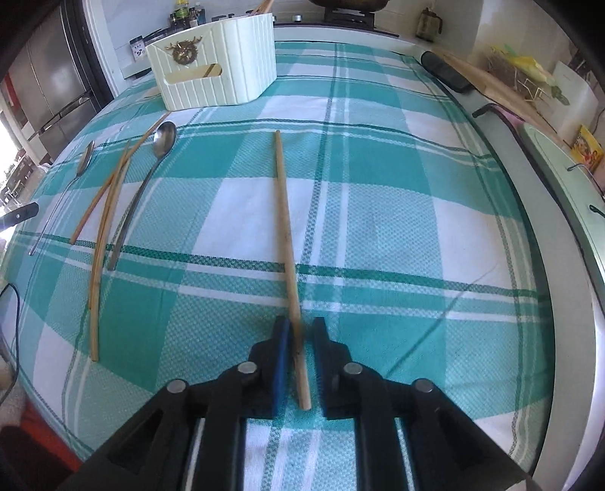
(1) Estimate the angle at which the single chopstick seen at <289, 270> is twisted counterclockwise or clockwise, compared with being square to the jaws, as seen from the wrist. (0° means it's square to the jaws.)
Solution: counterclockwise by 8°
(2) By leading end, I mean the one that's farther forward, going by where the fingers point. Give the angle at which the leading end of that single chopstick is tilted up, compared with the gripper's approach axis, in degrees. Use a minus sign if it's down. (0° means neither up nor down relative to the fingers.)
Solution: 48
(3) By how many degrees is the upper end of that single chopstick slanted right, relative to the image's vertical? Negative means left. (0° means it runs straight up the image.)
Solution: -6
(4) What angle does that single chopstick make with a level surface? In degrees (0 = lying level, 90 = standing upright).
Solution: 1°
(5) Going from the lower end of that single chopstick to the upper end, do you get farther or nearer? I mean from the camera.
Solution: farther
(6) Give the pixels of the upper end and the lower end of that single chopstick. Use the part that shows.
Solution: <277, 130> and <304, 410>
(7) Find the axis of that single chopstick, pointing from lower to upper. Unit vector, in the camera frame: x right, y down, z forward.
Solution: [-0.11, -0.85, 0.51]
